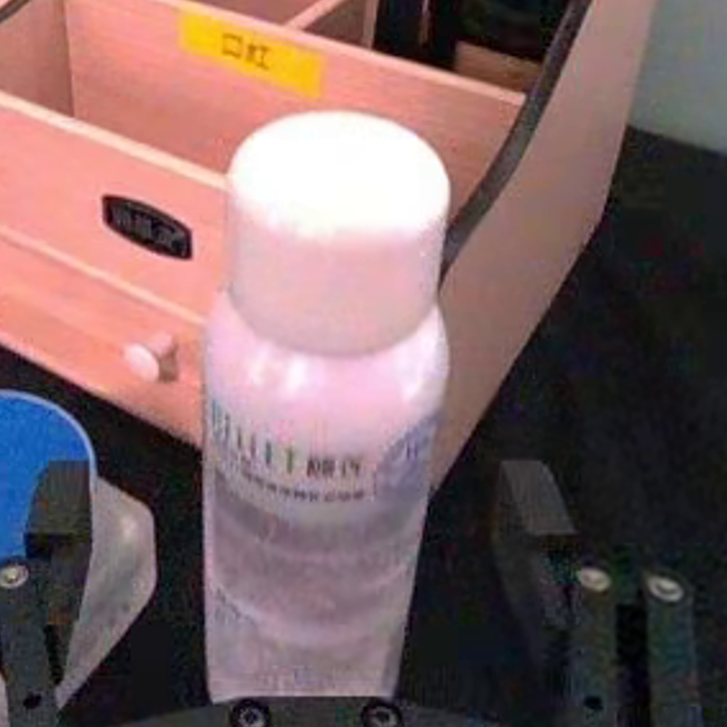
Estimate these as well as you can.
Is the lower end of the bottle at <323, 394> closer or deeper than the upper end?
Deeper.
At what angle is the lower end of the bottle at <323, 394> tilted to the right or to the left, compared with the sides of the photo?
Left by 3 degrees.
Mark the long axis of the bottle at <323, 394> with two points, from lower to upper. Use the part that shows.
<303, 709> and <339, 112>
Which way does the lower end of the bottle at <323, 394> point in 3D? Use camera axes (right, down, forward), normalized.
(-0.07, 0.80, 0.60)
